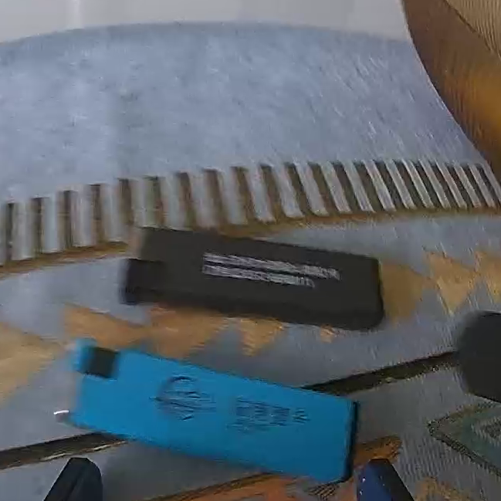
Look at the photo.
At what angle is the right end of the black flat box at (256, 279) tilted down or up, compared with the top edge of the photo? 9 deg down.
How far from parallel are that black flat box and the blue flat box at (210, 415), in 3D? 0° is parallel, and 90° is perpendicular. 7 deg.
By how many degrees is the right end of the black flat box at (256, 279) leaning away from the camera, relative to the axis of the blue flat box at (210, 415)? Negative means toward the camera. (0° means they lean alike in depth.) 5
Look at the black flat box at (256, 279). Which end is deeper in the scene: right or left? Right.
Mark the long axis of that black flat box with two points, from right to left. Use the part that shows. (387, 301) and (124, 261)
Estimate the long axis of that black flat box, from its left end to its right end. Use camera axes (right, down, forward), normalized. (0.97, 0.15, 0.17)
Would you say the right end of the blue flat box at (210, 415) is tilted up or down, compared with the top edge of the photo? Down.
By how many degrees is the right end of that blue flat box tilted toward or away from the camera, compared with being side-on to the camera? 5 deg away.
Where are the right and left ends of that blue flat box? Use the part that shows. (356, 445) and (66, 380)
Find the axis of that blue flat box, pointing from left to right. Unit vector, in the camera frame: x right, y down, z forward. (0.97, 0.25, 0.09)
